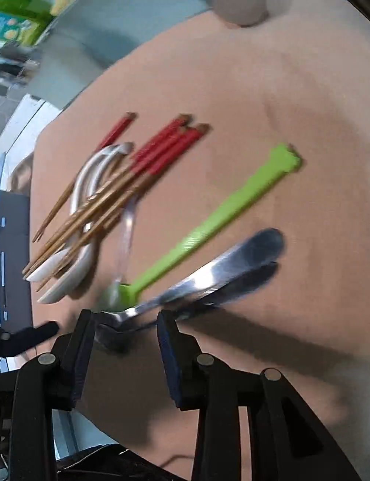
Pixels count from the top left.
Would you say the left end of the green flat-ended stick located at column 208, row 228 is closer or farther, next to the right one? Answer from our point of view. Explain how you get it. Ends: left column 117, row 301; right column 294, row 152
Axis, right to left (right, down, forward): x=-0.71, y=0.59, z=0.38
Result: farther
